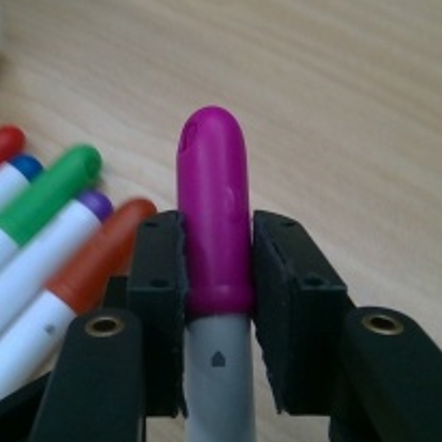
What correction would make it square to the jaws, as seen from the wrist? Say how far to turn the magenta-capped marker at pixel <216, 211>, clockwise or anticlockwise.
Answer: turn it clockwise by 2 deg
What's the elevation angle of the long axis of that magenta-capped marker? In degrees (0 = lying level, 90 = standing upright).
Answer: 9 deg
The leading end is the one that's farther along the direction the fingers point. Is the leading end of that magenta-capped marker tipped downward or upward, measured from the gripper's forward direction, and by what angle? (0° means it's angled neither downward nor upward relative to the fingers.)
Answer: up by 50 deg
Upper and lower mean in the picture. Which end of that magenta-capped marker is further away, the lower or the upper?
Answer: upper
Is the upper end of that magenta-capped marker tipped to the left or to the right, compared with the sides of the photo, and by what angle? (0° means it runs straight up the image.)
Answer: left by 3 deg
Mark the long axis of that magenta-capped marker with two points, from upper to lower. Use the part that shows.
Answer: <209, 107> and <222, 315>
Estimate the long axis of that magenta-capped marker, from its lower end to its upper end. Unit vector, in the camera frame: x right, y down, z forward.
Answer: [-0.06, -0.93, 0.37]
